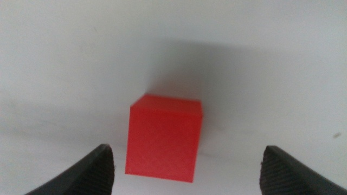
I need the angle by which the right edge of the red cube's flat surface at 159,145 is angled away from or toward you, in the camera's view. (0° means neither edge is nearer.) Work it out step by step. Normal (right, down, forward): (-0.05, 0.20, -0.98)
Result: toward me by 6°
